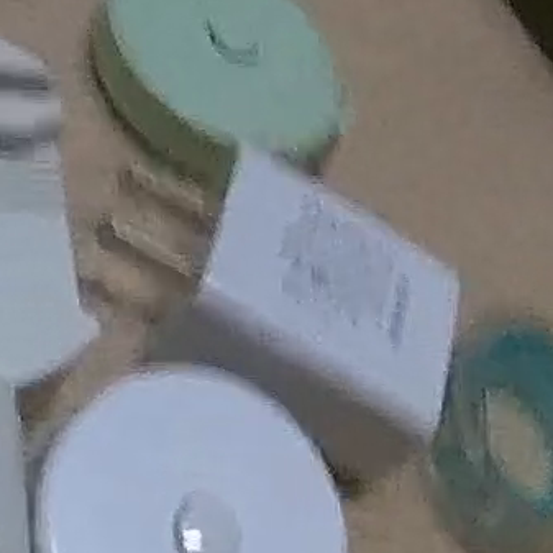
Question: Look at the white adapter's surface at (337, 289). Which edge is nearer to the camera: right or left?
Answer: left

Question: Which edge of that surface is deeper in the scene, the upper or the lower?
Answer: upper

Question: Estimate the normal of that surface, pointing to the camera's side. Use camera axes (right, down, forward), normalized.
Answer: (0.47, -0.49, -0.73)

